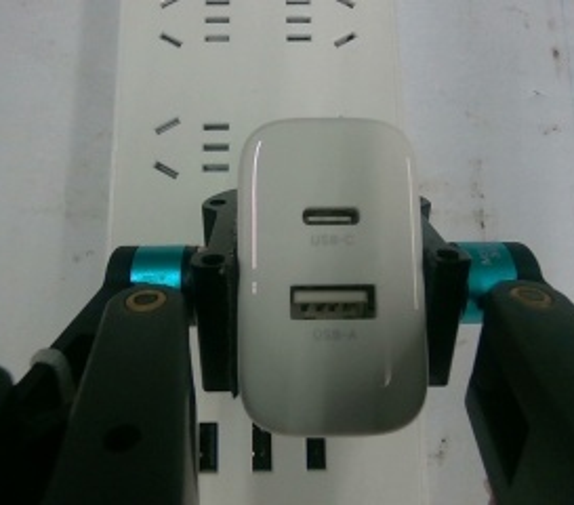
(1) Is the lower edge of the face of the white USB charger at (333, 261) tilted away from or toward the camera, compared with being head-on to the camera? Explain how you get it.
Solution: Normal (right, down, forward): (-0.04, -0.16, -0.99)
Result: toward
